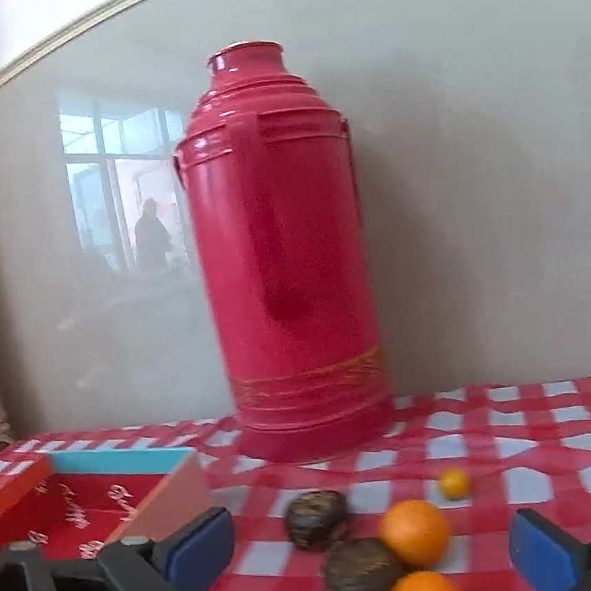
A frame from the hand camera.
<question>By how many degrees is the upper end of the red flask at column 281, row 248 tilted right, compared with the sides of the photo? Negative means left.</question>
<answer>-11</answer>
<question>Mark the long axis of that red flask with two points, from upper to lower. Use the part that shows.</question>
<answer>column 244, row 42 and column 327, row 456</answer>
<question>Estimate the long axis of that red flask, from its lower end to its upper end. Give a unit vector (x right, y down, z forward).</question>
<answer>x=-0.21, y=-0.97, z=-0.15</answer>
